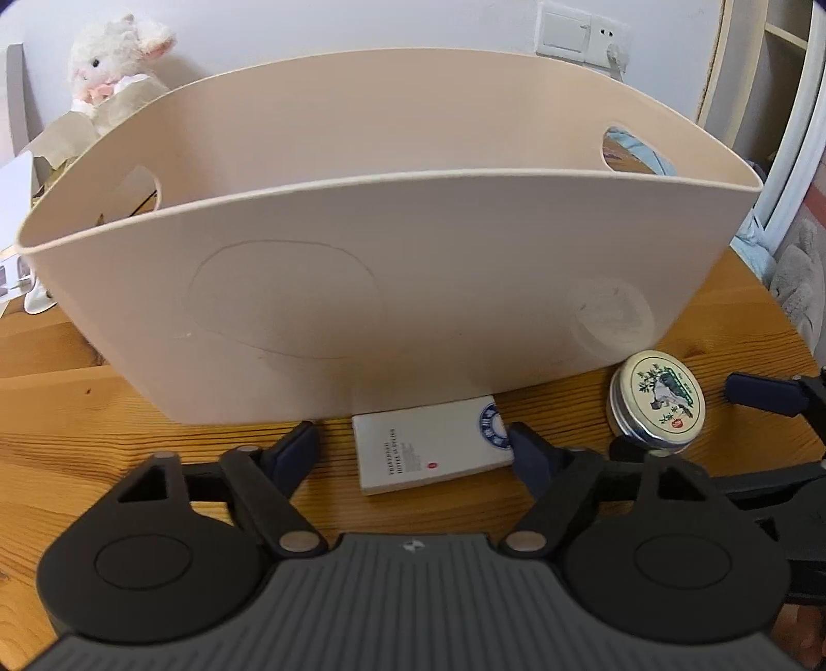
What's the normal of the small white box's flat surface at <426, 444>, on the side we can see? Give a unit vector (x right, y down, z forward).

(0.02, -0.62, -0.79)

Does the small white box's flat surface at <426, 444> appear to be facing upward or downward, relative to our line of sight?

up

